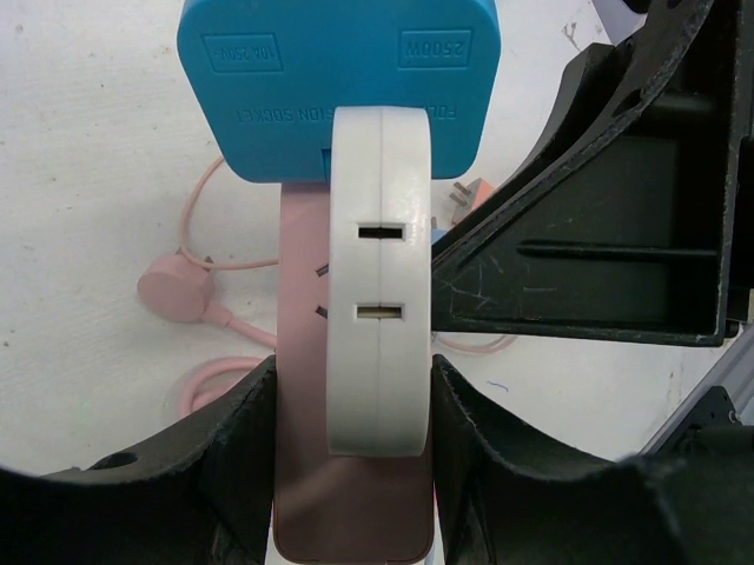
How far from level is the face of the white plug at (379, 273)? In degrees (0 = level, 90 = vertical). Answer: 31 degrees.
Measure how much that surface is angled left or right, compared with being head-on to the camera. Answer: 1 degree right.
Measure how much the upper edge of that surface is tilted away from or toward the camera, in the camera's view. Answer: 4 degrees away from the camera.
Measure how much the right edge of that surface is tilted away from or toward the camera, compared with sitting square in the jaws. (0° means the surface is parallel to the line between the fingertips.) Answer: 1 degree away from the camera.
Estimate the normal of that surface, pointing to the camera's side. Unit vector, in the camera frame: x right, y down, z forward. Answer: [0.01, -0.05, -1.00]
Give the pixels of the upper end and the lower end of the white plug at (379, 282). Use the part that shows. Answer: (379, 106) and (379, 457)
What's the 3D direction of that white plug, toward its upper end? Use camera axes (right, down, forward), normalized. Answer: [0.00, -1.00, 0.05]
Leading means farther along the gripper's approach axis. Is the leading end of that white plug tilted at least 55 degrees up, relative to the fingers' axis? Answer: No.
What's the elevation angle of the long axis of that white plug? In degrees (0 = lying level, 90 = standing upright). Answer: 12 degrees.
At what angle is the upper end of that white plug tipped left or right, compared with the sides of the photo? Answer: 0 degrees.
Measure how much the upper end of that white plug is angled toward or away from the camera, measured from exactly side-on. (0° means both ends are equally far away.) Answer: 3 degrees away from the camera.
